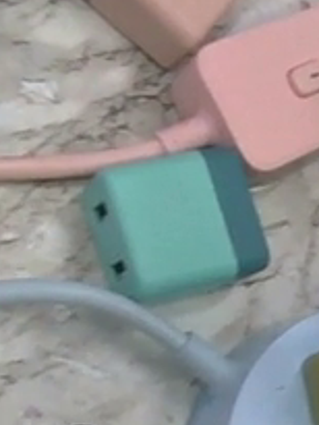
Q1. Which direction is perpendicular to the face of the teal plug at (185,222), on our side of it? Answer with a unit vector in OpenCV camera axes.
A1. (0.33, -0.28, -0.90)

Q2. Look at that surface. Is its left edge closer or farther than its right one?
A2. Closer

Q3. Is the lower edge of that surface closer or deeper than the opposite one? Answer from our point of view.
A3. Closer

